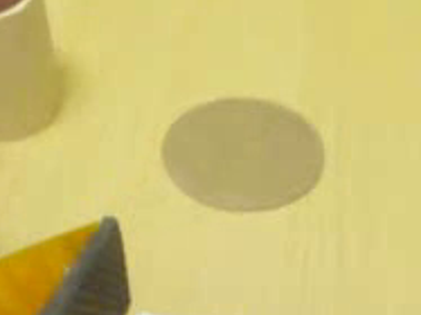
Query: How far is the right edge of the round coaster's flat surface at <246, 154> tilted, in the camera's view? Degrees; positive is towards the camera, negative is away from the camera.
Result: -2
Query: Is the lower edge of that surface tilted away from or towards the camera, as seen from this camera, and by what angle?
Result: 37 degrees towards the camera
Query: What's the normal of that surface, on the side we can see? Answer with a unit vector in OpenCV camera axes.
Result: [0.00, -0.59, -0.81]
